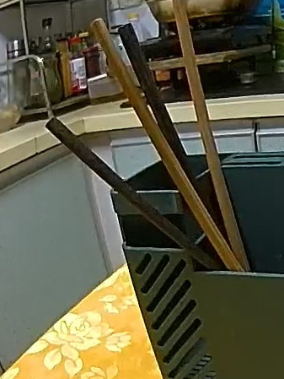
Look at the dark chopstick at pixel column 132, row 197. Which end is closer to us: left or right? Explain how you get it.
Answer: Ends: right column 218, row 271; left column 49, row 120
Axis, left to right (right, down, forward): x=0.75, y=0.65, z=0.14
Result: the left end
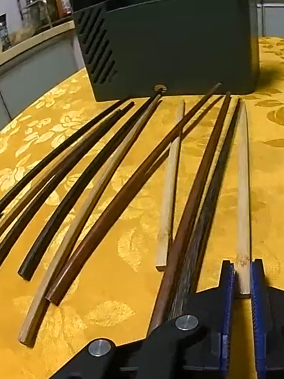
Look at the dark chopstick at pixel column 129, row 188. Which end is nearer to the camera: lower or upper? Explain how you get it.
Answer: Ends: upper column 220, row 83; lower column 53, row 303
Axis, lower to upper (right, down, forward): x=0.50, y=-0.67, z=0.55
Result: the lower end
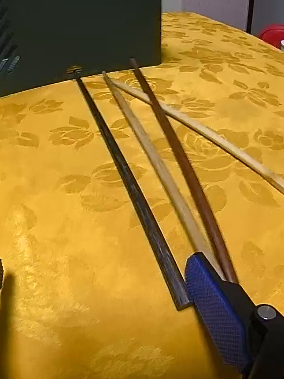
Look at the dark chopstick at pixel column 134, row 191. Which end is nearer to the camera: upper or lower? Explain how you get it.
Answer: Ends: upper column 77, row 76; lower column 185, row 307
Axis, lower to upper (right, down, forward): x=-0.35, y=-0.70, z=0.62
Result: the lower end
